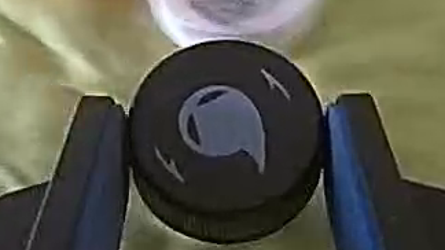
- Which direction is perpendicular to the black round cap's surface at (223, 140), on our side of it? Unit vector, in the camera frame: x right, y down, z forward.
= (-0.03, -0.35, -0.94)
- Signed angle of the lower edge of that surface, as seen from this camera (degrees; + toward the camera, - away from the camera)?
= 20
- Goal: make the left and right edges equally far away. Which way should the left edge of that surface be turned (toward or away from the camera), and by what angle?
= turn it 2° toward the camera
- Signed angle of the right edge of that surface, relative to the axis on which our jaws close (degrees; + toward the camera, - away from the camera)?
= 1
